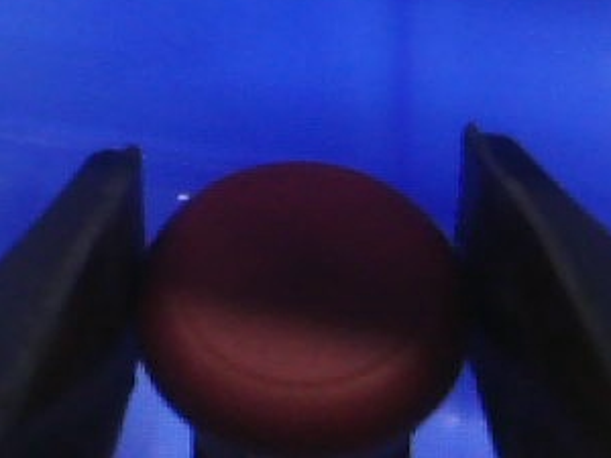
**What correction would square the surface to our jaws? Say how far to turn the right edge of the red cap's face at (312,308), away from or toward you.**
Turn it 4° toward me.

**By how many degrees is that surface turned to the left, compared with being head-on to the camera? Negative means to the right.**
-4

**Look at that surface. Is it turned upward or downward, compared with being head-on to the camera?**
Up.

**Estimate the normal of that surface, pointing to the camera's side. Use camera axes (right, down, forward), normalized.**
x=0.05, y=-0.54, z=-0.84

